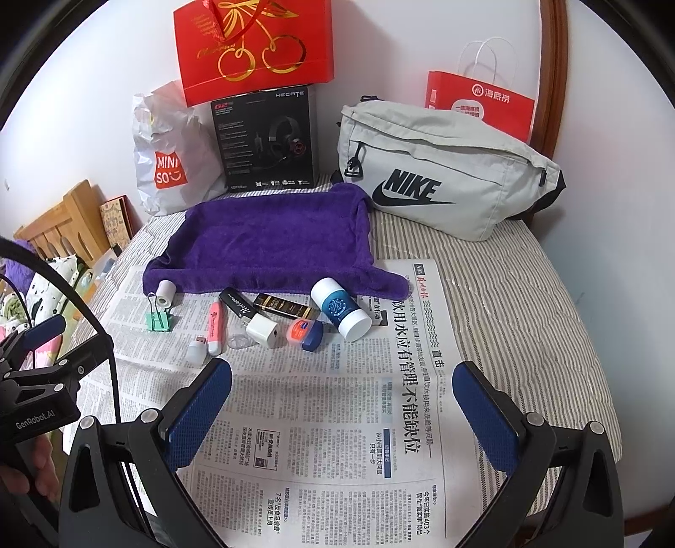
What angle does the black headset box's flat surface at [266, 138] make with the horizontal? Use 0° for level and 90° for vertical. 89 degrees
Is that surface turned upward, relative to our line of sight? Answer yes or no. no
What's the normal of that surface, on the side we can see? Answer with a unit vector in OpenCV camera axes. (-0.06, 0.71, -0.70)
